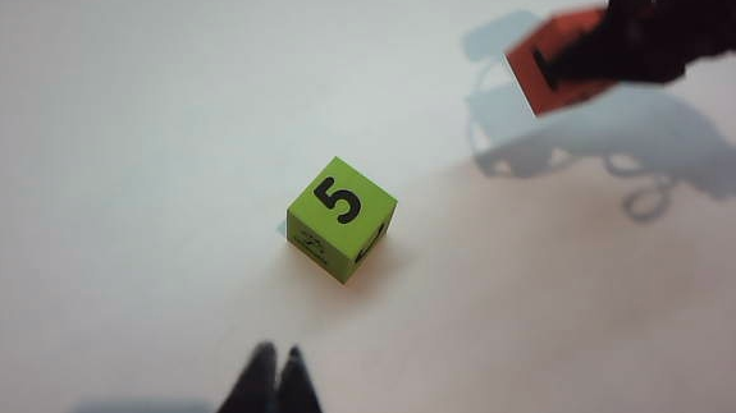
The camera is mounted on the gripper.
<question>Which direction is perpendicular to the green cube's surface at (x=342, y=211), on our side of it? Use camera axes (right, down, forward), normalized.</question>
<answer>x=0.13, y=-0.39, z=-0.91</answer>
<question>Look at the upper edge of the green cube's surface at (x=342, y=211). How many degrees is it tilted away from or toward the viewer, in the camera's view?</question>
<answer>Away by 23 degrees.</answer>
